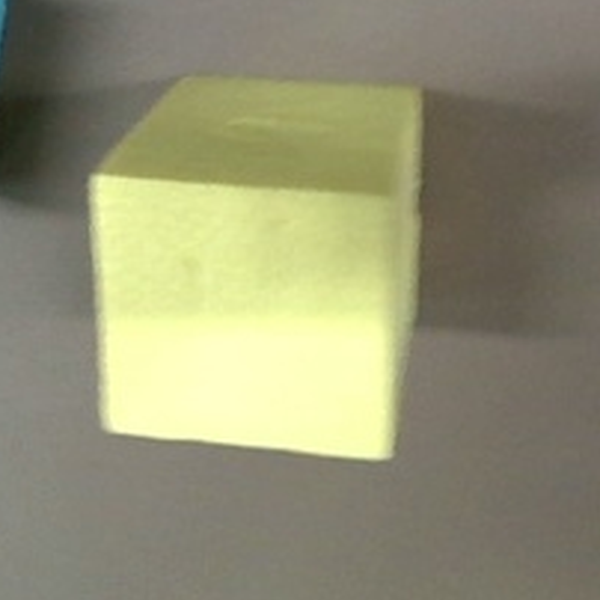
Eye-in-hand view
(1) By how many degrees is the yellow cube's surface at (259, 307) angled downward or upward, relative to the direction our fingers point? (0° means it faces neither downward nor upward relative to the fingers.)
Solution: 8 deg down
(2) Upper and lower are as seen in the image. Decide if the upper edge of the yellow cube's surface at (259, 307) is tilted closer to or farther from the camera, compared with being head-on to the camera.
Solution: closer
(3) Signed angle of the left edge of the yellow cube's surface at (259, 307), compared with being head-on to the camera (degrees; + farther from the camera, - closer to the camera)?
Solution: 14
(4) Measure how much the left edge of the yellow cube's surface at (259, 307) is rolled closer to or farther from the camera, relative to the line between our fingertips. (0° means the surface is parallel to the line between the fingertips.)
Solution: 7 deg farther
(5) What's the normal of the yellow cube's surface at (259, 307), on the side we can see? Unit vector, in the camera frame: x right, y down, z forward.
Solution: (-0.19, 0.48, -0.86)
